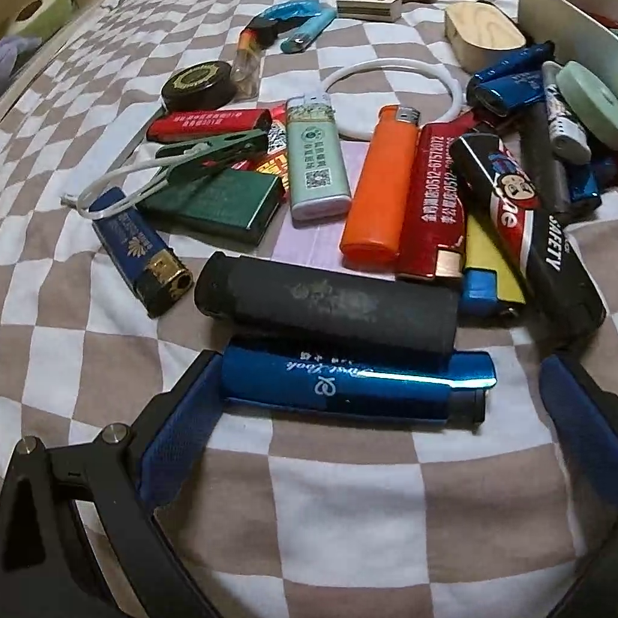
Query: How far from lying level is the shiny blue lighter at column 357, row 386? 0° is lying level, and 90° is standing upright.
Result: 1 degree
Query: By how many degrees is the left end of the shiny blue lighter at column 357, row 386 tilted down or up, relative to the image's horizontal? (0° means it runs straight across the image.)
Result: up by 6 degrees
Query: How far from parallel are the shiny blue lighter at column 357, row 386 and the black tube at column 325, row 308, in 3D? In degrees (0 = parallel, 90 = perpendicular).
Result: 5 degrees
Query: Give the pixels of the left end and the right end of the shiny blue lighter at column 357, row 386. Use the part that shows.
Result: column 220, row 365 and column 496, row 393
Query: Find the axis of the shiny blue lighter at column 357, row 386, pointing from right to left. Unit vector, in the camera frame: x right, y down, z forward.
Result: [-0.96, -0.09, 0.25]
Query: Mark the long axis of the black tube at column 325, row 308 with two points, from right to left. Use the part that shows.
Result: column 457, row 328 and column 195, row 282
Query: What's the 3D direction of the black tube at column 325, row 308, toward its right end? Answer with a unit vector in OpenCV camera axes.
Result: [0.94, 0.17, -0.28]
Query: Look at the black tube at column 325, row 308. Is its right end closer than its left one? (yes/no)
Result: yes
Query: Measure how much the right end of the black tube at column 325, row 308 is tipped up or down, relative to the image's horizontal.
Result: down by 10 degrees
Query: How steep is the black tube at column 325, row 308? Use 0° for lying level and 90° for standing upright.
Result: 1 degree
